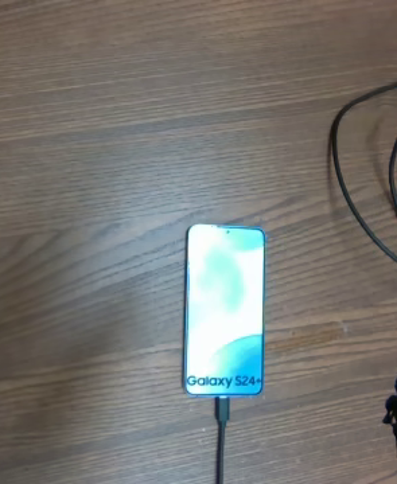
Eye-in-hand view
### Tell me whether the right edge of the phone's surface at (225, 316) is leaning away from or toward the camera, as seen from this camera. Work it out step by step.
Normal (right, down, forward): [0.21, -0.08, -0.97]
Result: away

